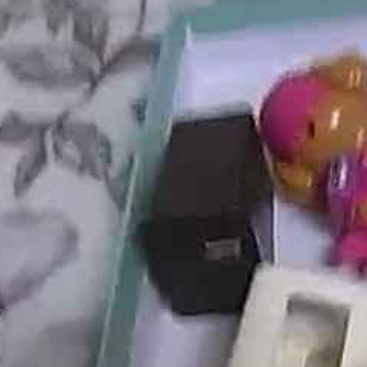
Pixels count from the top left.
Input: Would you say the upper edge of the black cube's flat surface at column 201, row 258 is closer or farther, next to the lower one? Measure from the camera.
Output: closer
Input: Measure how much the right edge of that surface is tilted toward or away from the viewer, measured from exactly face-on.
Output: toward by 10°
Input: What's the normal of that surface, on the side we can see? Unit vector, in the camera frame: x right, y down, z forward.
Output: x=-0.16, y=0.60, z=-0.79
